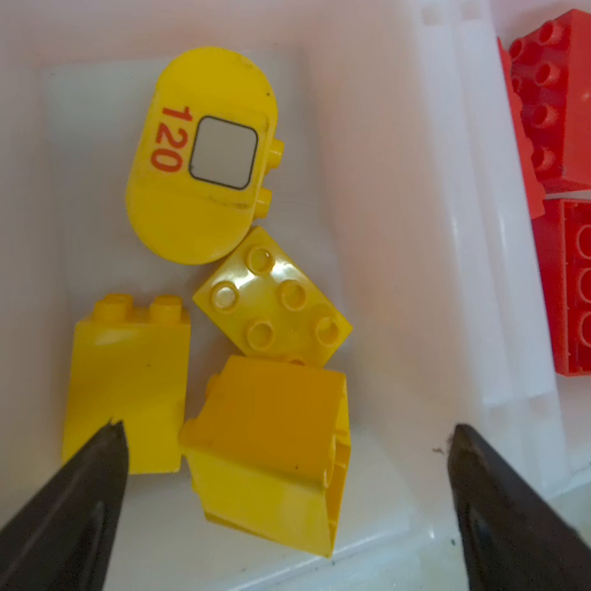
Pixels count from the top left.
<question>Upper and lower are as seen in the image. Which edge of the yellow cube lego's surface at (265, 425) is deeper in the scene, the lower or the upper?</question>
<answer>the upper edge</answer>
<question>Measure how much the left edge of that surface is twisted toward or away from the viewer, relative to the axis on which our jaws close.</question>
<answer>away from the viewer by 7 degrees</answer>
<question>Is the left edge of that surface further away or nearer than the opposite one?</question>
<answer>further away</answer>
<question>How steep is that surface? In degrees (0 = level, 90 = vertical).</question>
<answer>59 degrees</answer>
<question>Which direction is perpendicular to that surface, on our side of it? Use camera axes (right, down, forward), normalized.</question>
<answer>(-0.11, -0.74, -0.67)</answer>
